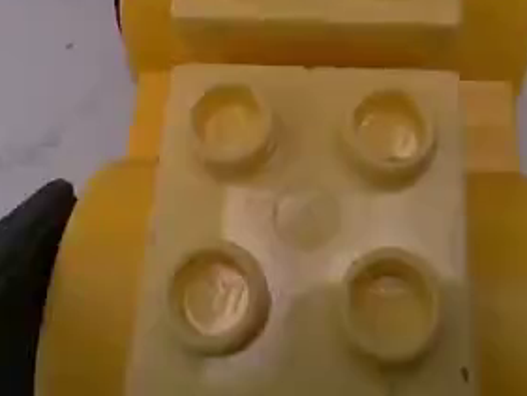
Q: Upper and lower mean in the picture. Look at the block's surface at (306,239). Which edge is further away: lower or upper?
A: Upper.
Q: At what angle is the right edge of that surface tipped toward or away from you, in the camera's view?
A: 3 degrees toward.
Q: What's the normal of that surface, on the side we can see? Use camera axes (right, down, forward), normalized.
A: (-0.10, -0.24, -0.97)
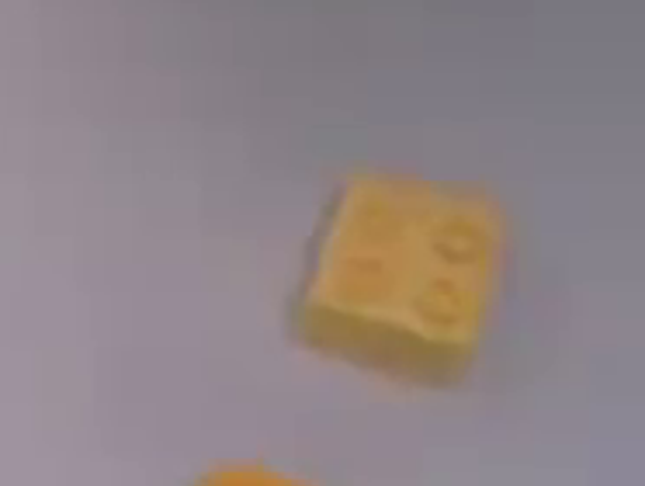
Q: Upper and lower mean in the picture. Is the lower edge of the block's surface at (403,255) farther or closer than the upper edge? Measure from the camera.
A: Closer.
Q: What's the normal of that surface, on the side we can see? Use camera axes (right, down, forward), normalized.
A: (0.09, -0.54, -0.84)
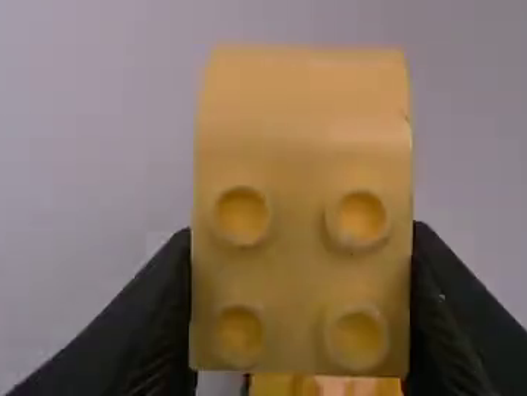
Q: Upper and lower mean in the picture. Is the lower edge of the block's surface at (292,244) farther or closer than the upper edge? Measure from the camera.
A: Farther.
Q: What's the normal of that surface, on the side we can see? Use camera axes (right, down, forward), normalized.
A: (-0.13, 0.22, -0.97)
